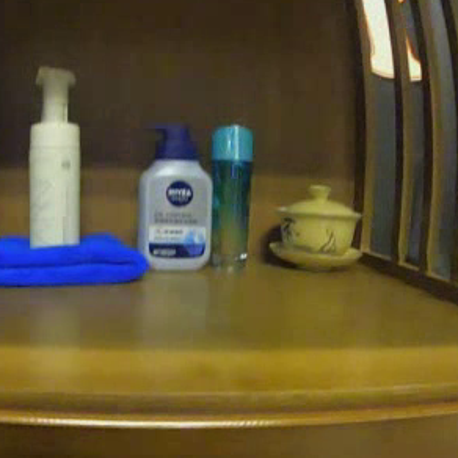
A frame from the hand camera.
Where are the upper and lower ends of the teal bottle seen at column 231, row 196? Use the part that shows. column 233, row 124 and column 227, row 268
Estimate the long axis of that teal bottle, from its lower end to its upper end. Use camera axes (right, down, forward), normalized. [0.06, -0.99, -0.14]
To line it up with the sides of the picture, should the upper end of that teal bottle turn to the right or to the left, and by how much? turn it 2° left
